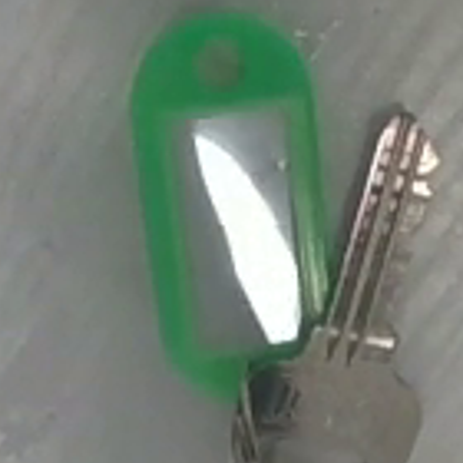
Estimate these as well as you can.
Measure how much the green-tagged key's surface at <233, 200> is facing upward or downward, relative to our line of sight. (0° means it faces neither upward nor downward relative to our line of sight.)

11 degrees down

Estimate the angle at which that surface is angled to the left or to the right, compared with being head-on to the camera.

1 degree right

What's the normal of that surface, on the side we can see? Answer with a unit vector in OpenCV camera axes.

(0.01, 0.21, -0.98)

